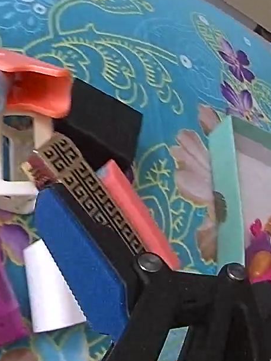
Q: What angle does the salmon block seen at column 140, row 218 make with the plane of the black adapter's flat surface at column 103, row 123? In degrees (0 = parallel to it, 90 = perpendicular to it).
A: 0 degrees
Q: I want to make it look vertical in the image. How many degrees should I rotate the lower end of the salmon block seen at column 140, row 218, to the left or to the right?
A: Turn it 36 degrees left
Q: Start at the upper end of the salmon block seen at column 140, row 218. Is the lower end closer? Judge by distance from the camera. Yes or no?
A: No
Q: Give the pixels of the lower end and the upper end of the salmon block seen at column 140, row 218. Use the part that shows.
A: column 175, row 270 and column 101, row 167
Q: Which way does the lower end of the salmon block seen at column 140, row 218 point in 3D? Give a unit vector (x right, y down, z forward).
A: [0.64, 0.76, 0.07]
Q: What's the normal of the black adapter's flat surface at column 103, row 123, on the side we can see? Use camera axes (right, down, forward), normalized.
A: [0.56, -0.41, -0.72]
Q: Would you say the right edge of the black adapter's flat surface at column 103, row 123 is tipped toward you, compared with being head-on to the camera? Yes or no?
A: No
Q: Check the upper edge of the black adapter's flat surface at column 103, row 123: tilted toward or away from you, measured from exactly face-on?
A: Away
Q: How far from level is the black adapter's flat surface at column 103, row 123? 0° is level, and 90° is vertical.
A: 4 degrees
